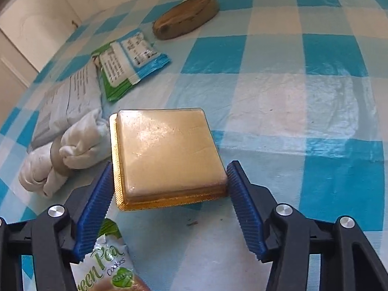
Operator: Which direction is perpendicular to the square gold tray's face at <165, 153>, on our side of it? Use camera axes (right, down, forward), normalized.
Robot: (0.19, -0.55, -0.81)
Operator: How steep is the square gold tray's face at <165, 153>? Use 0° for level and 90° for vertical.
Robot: 29°
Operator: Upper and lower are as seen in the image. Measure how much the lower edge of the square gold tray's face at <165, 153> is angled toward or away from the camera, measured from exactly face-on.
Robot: Toward by 31°
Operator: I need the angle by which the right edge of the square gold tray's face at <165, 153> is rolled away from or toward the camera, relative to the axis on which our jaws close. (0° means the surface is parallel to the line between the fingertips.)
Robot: Away by 7°
